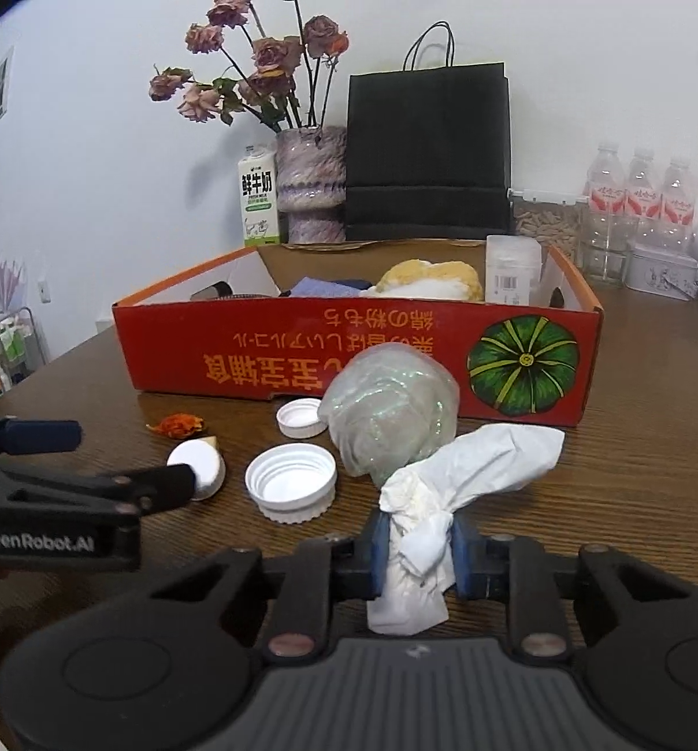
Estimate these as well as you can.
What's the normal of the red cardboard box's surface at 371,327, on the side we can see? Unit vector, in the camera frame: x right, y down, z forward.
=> x=-0.30, y=0.48, z=-0.82
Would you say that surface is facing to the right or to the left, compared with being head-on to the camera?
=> left
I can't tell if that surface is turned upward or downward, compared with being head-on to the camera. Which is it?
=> down
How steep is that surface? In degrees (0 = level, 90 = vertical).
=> 87°
